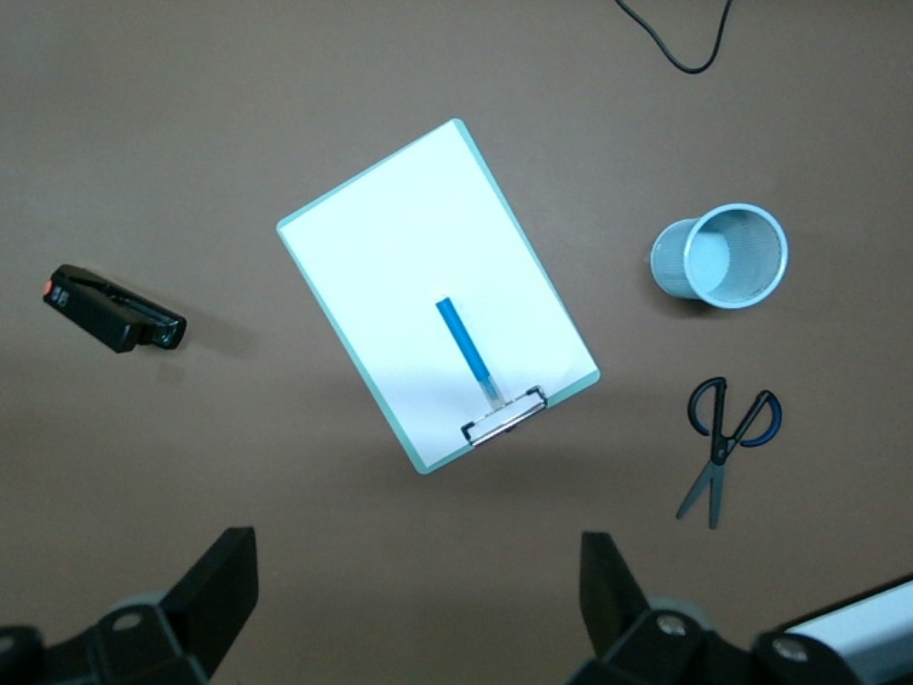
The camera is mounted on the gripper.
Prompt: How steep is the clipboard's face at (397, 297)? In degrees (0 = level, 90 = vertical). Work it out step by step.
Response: Normal (right, down, forward): x=-0.05, y=0.08, z=-1.00
Up: x=-0.04, y=0.09, z=-1.00
Result: 0°

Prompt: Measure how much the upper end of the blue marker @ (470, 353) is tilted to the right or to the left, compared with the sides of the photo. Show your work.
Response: Ends: upper (441, 300); lower (500, 408)
Result: left by 28°

